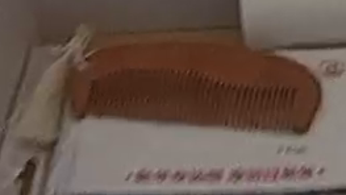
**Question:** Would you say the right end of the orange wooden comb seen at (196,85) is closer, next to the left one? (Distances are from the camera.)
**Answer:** yes

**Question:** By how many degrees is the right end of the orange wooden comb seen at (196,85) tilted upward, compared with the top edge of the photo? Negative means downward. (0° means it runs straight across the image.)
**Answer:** -5

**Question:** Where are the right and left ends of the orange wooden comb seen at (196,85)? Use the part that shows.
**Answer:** (322,95) and (70,74)

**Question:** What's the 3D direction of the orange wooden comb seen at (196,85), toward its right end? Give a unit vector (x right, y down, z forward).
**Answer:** (0.97, 0.09, -0.21)

